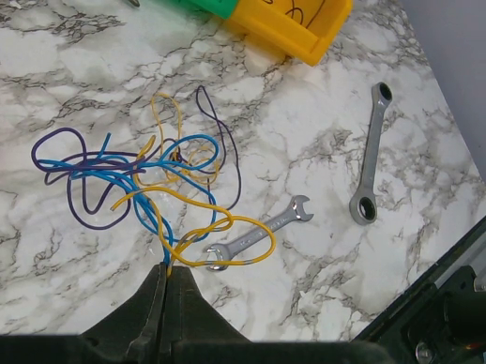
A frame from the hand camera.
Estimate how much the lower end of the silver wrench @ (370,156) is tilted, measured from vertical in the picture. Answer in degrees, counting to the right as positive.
-10
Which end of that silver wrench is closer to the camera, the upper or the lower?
lower
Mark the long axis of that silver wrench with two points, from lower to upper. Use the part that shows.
(359,224) and (383,82)
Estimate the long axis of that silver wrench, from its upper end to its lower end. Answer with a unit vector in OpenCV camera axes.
x=-0.27, y=0.77, z=-0.58
